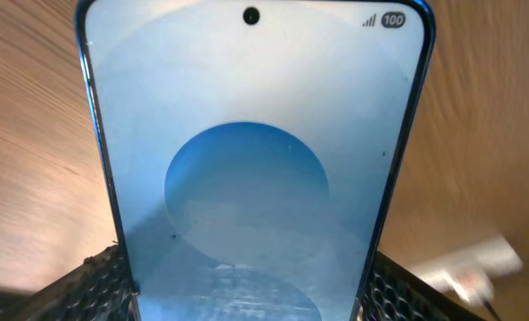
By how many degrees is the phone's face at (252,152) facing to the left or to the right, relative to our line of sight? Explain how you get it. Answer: Normal (right, down, forward): x=0.01, y=0.38, z=-0.92
Result: 2 deg to the left
